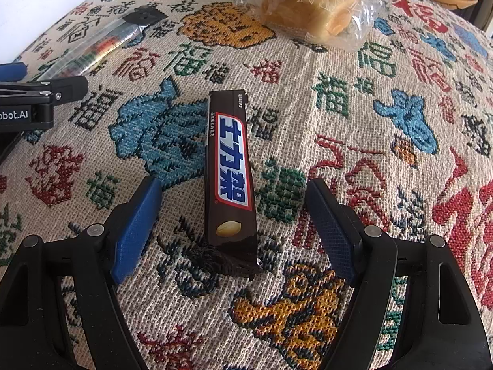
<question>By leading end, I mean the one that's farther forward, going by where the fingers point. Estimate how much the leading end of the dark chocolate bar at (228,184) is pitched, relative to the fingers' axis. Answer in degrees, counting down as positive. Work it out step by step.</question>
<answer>Ends: upper (223,90); lower (233,276)
Axis, lower to upper (right, down, forward): (-0.08, -0.92, 0.39)
Fingers: (-0.06, -0.51, 0.86)
Result: -36</answer>
